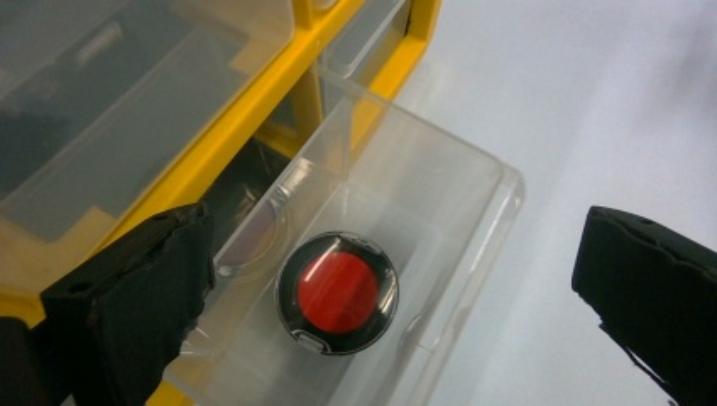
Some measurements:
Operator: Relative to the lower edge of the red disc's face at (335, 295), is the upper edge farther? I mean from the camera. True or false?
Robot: True.
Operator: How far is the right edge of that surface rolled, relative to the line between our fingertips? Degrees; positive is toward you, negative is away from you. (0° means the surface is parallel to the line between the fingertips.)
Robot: -1
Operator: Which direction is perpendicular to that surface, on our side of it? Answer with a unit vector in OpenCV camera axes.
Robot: x=0.02, y=-0.42, z=-0.91
